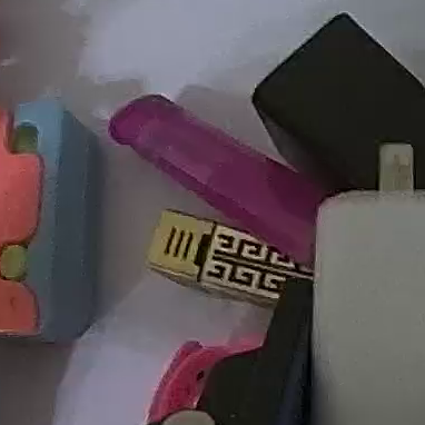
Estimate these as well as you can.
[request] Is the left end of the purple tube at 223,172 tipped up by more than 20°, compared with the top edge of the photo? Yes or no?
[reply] yes
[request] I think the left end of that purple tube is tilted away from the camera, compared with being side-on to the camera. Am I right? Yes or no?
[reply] yes
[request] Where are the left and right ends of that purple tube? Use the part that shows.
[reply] 121,102 and 326,239
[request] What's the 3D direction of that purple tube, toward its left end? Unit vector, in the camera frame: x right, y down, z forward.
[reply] x=-0.73, y=-0.51, z=0.45
